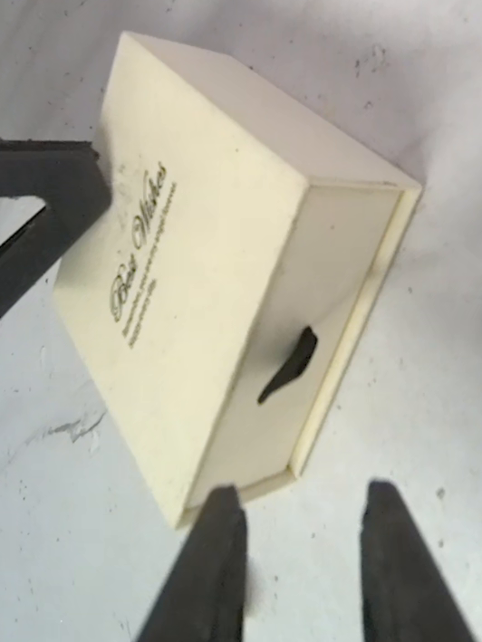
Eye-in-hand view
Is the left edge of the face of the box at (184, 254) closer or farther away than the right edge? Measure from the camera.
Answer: Farther away
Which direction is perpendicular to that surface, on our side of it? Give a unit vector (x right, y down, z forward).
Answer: x=-0.76, y=0.09, z=-0.64
